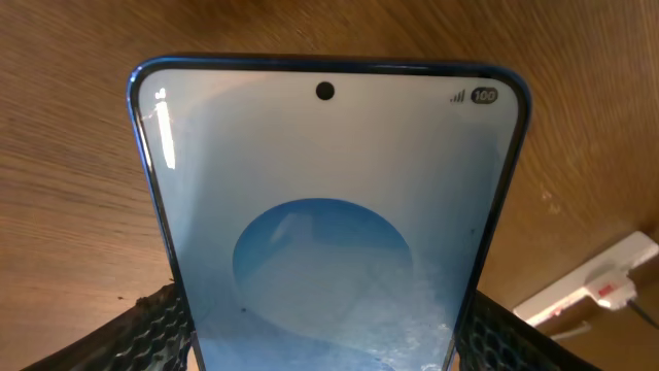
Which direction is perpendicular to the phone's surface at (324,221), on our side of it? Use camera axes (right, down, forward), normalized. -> (-0.03, 0.44, -0.90)
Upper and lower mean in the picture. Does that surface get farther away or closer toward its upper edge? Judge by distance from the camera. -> Closer.
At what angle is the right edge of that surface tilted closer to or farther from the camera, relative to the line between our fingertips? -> 1° closer to the camera.
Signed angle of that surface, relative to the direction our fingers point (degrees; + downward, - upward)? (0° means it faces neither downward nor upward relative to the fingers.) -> 0
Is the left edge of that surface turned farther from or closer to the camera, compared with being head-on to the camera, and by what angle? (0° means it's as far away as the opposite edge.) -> 3° farther from the camera.
